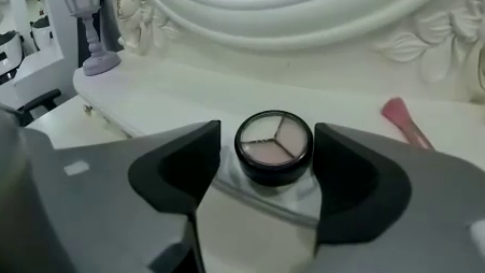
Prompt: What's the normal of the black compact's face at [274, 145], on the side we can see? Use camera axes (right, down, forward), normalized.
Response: x=-0.19, y=-0.44, z=-0.88

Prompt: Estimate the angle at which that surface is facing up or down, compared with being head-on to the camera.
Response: Up by 23 degrees

